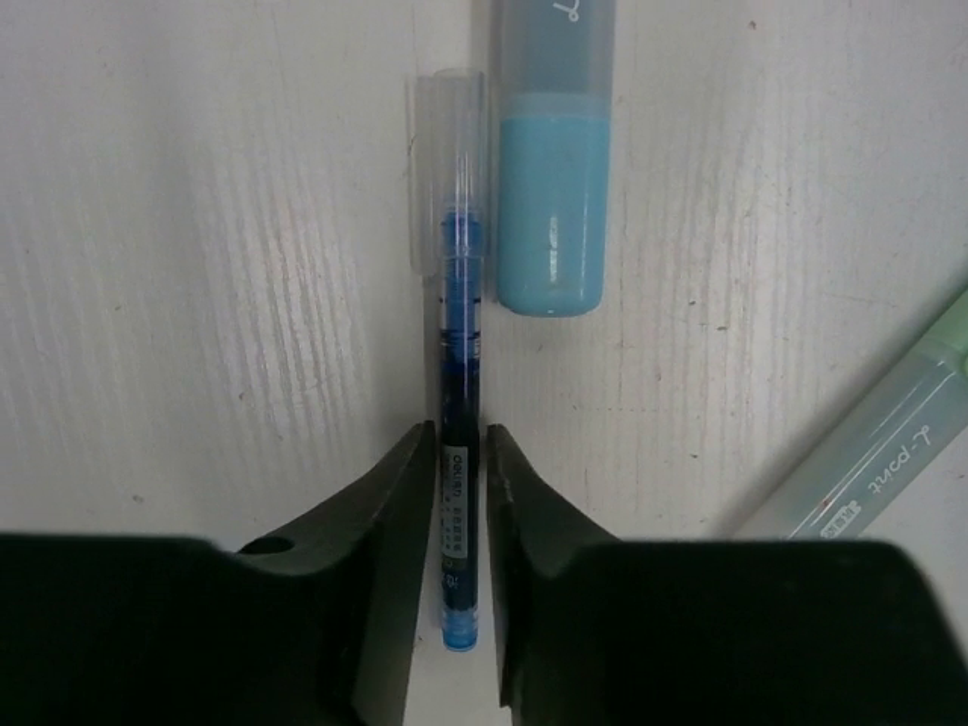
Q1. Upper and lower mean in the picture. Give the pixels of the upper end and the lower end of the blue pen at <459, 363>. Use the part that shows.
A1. <461, 71> and <458, 651>

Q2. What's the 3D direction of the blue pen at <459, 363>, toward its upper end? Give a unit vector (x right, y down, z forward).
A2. (0.01, -0.99, -0.15)

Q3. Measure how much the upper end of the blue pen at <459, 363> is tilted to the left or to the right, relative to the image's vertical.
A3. 0°

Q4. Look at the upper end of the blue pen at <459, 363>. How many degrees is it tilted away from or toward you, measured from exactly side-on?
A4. 11° toward me

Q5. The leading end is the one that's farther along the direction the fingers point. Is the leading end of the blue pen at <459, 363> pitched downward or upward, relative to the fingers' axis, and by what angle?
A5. 49° upward

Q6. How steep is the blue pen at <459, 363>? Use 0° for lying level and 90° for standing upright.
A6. 4°

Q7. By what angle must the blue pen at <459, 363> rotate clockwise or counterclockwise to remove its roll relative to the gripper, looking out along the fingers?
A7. 0°

